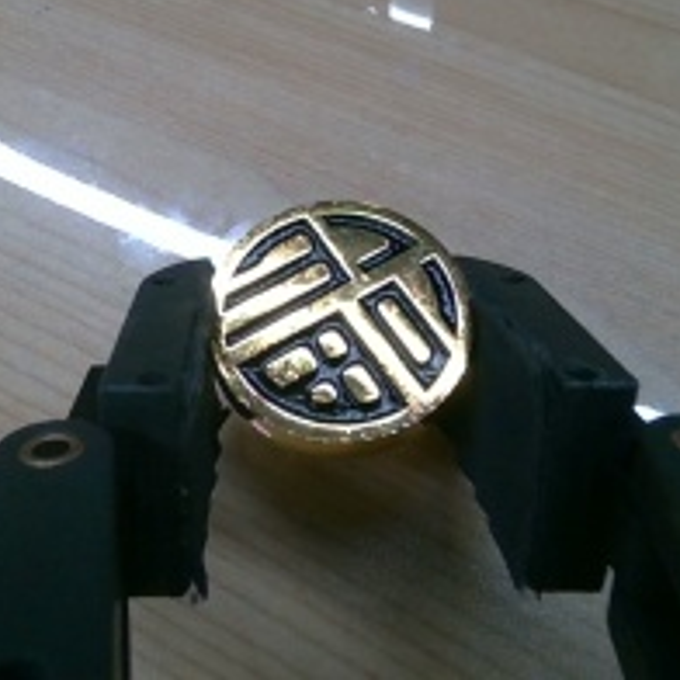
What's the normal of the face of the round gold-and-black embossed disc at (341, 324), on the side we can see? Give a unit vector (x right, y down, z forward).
(-0.02, -0.38, -0.93)
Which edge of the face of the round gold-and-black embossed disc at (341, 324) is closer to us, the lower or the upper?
Lower.
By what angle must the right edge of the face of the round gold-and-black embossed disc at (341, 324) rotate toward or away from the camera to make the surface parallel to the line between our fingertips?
Turn it 6 degrees away from the camera.
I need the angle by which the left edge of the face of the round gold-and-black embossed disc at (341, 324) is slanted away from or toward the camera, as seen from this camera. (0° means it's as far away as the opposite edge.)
1 degree away.
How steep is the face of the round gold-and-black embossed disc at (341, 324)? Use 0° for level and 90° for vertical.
4 degrees.
